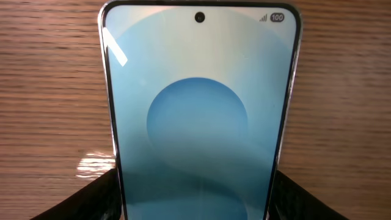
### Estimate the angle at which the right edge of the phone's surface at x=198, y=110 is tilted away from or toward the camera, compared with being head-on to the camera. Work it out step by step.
Normal (right, down, forward): x=0.00, y=0.28, z=-0.96
Result: Away by 1 degree

